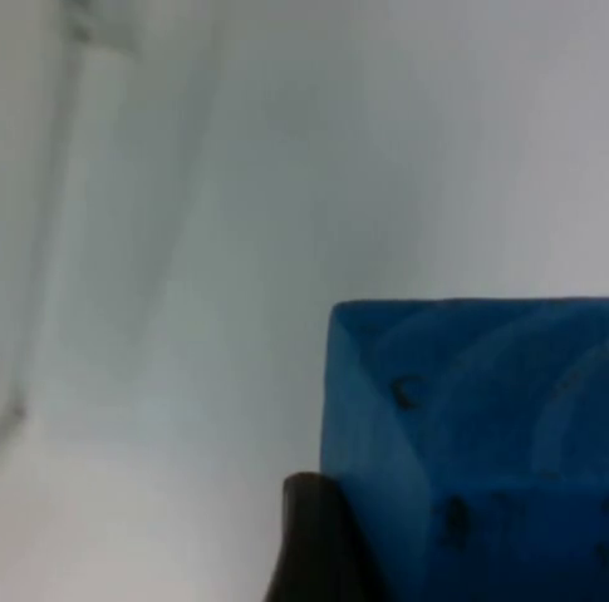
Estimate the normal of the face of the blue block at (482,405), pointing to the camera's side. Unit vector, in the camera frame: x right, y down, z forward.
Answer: [0.00, -0.93, -0.37]
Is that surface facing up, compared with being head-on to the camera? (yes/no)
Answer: yes
